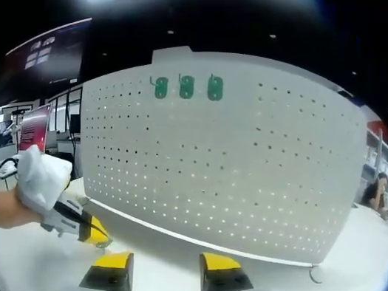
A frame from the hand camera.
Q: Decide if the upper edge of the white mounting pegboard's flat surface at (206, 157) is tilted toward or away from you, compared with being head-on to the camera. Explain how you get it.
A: Normal (right, down, forward): [-0.27, 0.07, -0.96]
Result: Toward
